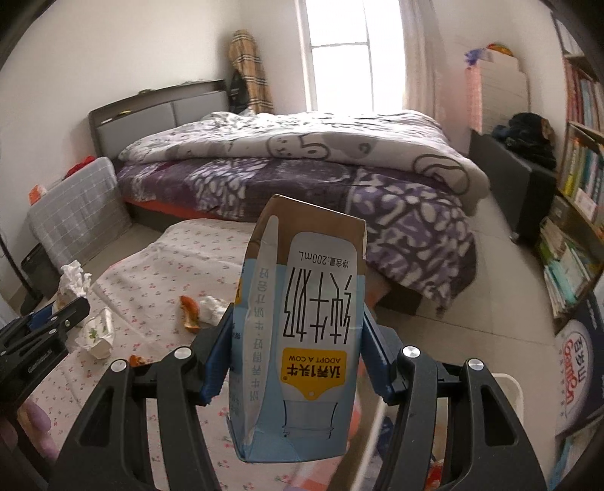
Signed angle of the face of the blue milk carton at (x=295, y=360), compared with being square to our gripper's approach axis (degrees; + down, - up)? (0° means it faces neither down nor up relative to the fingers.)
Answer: -32
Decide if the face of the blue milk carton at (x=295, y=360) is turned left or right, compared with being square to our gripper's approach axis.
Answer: right
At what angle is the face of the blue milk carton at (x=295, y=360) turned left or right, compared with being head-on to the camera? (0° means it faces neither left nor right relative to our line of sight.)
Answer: 11° right
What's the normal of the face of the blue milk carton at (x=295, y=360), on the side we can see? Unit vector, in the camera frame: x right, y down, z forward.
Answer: [0.22, -0.31, -0.93]
